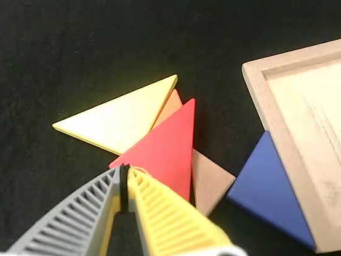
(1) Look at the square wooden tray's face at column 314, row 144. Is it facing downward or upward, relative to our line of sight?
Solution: up
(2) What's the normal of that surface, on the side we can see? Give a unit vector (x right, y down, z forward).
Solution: x=-0.03, y=-0.43, z=-0.90
